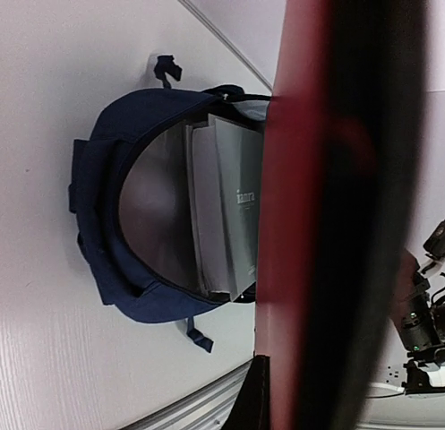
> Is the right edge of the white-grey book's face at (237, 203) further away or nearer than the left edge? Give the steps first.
Normal (right, down, forward): [0.80, -0.02, -0.60]
Result: further away
